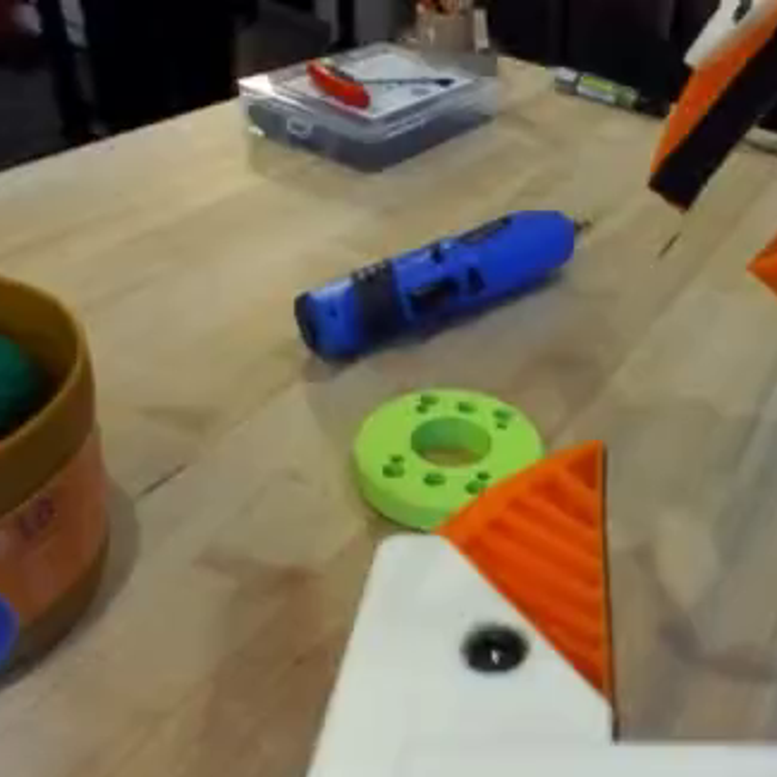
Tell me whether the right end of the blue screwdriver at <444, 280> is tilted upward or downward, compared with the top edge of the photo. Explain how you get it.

Ends: right <582, 226>; left <301, 336>
Result: Upward.

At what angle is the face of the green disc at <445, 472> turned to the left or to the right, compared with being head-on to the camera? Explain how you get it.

Normal (right, down, forward): [-0.01, -0.81, -0.58]
Result: 2° to the right.

